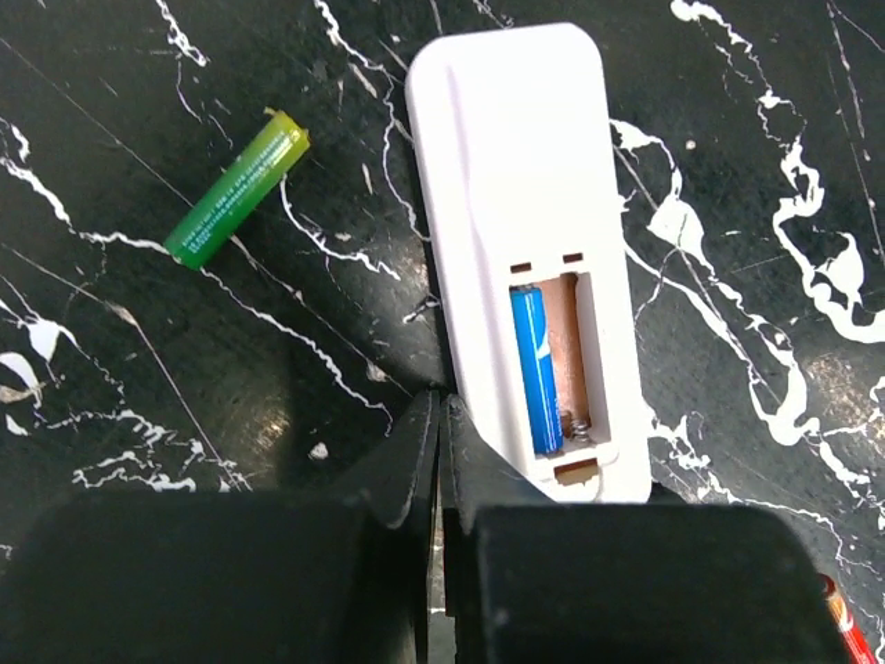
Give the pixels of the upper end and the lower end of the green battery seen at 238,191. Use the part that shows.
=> 298,124 and 177,260
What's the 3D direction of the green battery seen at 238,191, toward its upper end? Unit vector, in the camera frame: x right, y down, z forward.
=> [0.67, -0.74, -0.02]
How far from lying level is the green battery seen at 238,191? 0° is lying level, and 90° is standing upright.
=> 2 deg
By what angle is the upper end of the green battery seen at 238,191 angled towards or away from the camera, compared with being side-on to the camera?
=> 4 deg towards
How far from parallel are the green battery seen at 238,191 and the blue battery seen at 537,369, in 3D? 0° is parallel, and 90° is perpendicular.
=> 52 deg
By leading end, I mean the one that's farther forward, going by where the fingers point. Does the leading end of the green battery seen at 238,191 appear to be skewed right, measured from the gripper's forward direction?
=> yes
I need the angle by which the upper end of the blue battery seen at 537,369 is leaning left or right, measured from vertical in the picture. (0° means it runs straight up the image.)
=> 9 deg left
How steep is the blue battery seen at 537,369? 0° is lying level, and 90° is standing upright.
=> 2 deg
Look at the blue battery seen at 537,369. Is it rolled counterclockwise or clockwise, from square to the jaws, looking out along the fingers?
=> counterclockwise
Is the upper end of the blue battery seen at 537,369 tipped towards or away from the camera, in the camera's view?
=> towards
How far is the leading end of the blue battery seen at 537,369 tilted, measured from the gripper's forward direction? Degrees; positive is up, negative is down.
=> 49
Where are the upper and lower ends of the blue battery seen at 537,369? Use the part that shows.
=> 524,287 and 550,453
